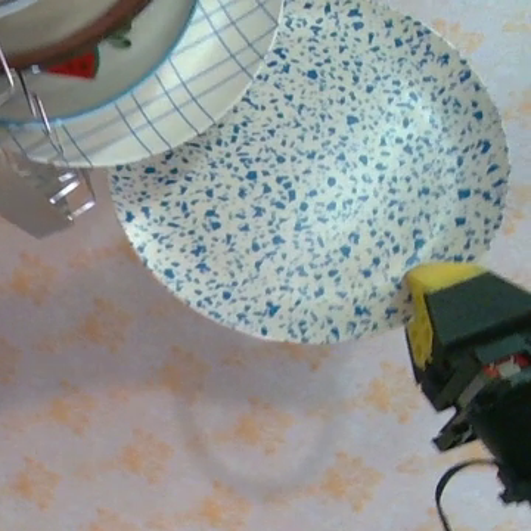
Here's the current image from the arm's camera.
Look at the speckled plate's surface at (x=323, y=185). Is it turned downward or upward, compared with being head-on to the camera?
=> Up
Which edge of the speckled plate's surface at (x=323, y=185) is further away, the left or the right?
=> Right
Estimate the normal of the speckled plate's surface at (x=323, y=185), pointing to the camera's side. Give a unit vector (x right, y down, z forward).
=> x=0.23, y=-0.30, z=-0.93
